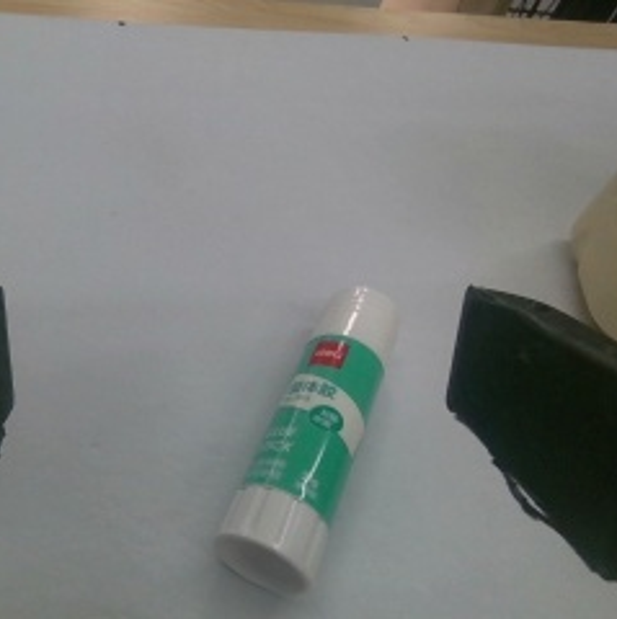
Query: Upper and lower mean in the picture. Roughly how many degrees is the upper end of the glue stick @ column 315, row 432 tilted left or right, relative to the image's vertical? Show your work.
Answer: Ends: upper column 373, row 290; lower column 253, row 582
Result: 22 degrees right
